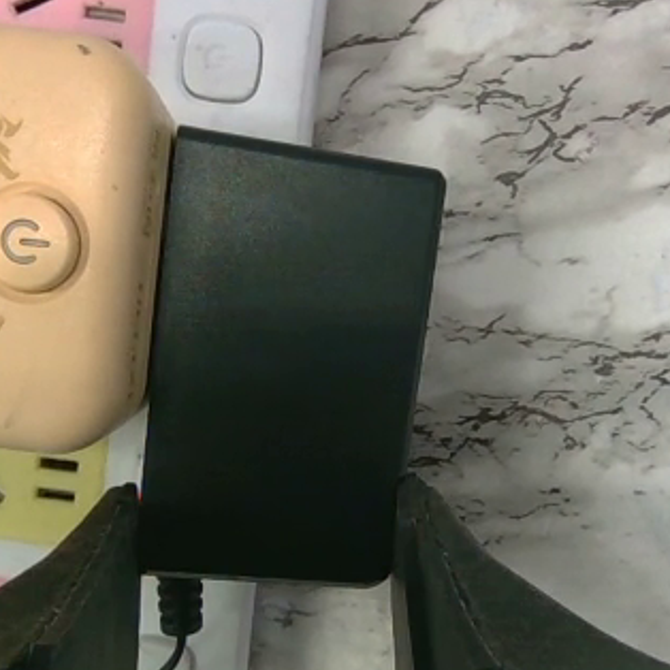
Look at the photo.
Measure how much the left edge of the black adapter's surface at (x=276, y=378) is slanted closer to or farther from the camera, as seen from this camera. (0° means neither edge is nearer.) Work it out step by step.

Normal (right, down, forward): x=0.12, y=0.18, z=-0.98
Result: Closer by 3°.

